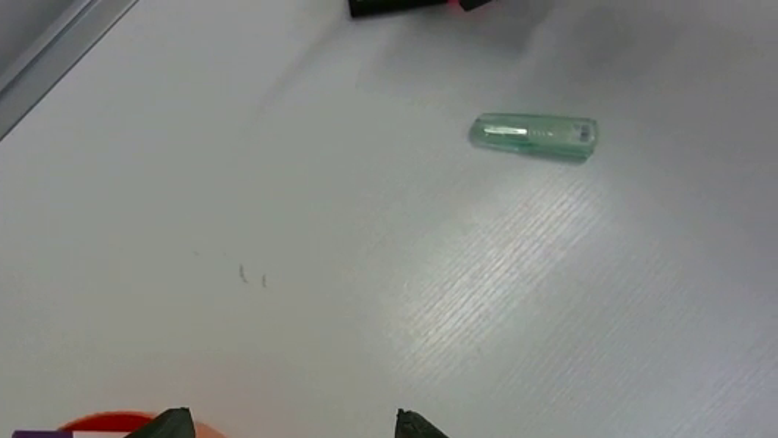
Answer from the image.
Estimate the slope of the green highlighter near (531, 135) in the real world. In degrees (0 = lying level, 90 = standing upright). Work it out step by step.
Ends: right (596, 143); left (470, 128)
Axis, left to right (right, down, forward): [0.99, 0.14, 0.00]
Up: [0.05, -0.33, -0.94]
Result: 0 degrees.
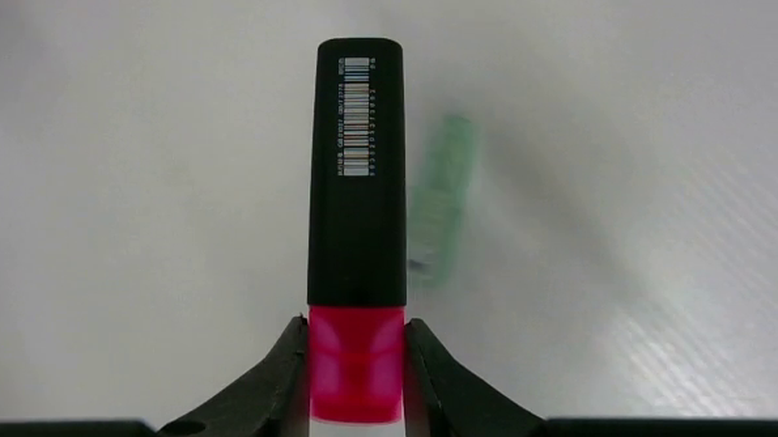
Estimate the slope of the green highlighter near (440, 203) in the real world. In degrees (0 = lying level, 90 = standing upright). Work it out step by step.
Ends: upper (455, 114); lower (425, 288)
Axis, lower to upper (right, down, forward): [0.16, -0.99, -0.02]
Up: [-0.31, -0.02, -0.95]
Result: 1 degree.
